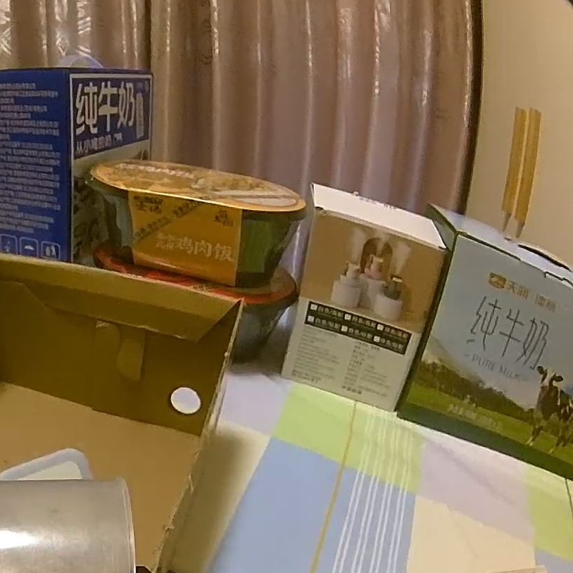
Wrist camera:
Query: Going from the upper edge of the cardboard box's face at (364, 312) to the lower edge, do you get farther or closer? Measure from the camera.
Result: Farther
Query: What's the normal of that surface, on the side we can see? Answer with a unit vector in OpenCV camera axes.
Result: x=-0.06, y=0.35, z=-0.94
